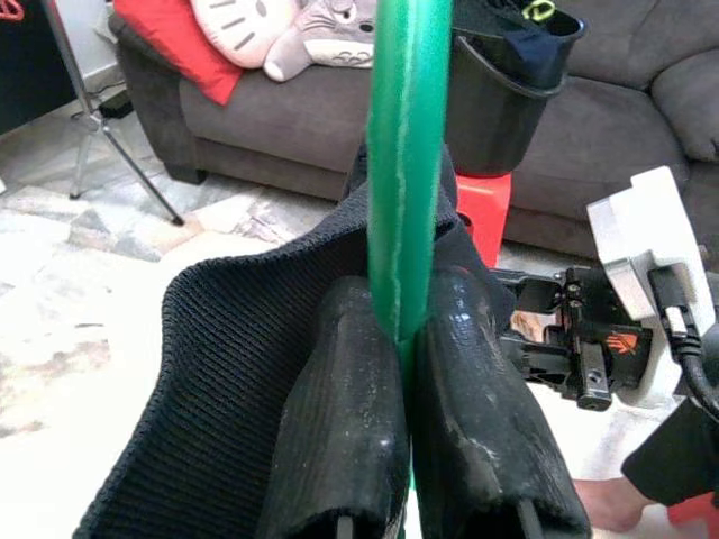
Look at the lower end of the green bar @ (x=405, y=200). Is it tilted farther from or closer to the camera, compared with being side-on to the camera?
Farther.
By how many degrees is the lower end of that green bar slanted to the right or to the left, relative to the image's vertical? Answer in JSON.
{"direction": "left", "degrees": 2}
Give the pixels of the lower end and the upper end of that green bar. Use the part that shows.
(x=399, y=378) and (x=411, y=0)
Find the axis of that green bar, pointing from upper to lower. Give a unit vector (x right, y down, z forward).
x=0.00, y=0.95, z=0.31
